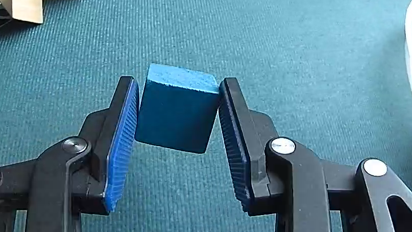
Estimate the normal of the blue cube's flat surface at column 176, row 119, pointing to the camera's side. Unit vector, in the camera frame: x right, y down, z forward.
[0.03, 0.52, -0.86]
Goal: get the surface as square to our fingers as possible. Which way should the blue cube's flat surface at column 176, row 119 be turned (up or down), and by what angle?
Turn it 5 degrees down
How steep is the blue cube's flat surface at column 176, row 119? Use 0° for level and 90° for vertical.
57 degrees
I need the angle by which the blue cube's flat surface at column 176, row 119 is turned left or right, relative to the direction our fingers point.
4 degrees left
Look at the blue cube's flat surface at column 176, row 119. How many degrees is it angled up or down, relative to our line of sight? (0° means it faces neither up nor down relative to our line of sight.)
32 degrees down
